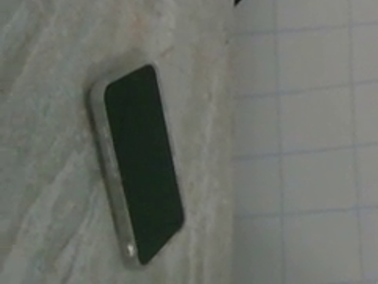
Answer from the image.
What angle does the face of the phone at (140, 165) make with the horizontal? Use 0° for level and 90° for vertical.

1 degree.

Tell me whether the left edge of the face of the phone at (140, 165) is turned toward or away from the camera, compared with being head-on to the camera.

Toward.

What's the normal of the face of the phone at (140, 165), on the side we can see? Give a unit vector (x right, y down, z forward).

(0.87, -0.04, -0.48)

